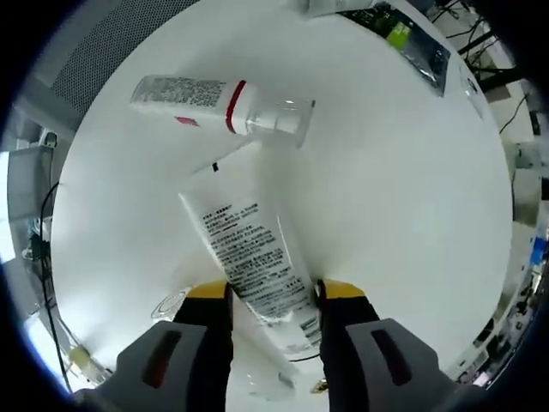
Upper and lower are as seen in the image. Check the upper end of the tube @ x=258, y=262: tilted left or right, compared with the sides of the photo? Left
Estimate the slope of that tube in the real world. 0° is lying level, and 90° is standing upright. 4°
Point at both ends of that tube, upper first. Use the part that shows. x=211, y=157 and x=315, y=360
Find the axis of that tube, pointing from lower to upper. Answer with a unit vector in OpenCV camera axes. x=-0.41, y=-0.91, z=-0.05
